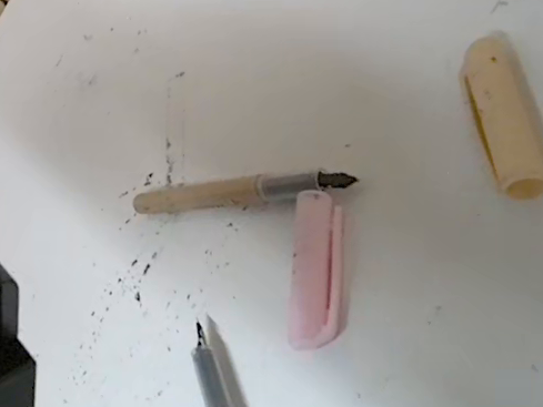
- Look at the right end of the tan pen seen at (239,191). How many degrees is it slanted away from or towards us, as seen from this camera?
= towards by 40°
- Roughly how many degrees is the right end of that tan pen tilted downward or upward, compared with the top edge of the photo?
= up by 7°
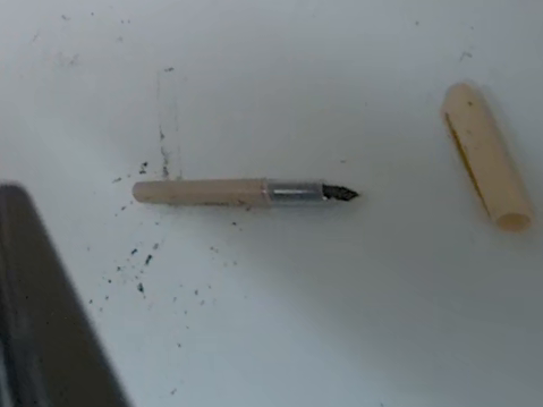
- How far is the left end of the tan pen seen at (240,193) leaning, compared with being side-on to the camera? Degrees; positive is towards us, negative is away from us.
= -34
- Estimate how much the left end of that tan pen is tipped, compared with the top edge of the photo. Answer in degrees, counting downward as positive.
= 0
